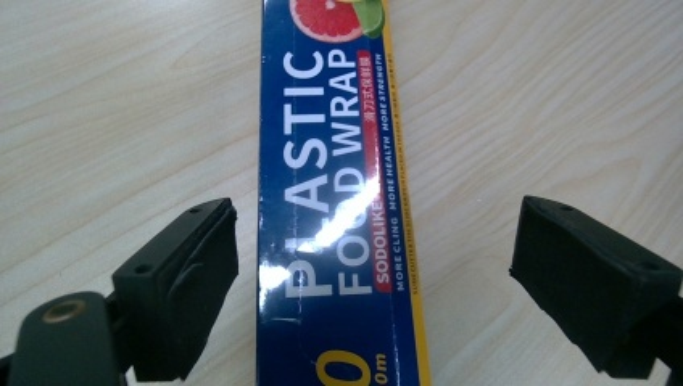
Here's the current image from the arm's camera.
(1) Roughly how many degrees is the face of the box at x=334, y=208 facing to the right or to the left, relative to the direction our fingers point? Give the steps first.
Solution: Normal (right, down, forward): x=0.09, y=-0.28, z=-0.96
Fingers: x=0.00, y=-0.30, z=0.95
Result: 6° right.
